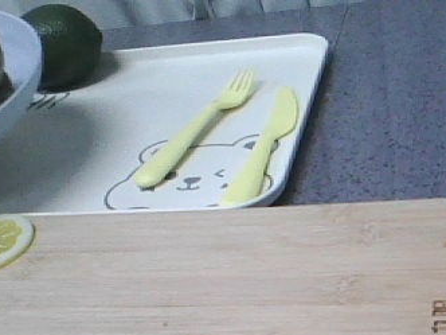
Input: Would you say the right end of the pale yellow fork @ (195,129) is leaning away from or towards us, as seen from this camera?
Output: away from us
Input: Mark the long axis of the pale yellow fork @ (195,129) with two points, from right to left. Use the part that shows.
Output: (253,72) and (137,184)
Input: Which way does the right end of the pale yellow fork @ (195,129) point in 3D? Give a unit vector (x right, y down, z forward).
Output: (0.48, -0.52, 0.71)
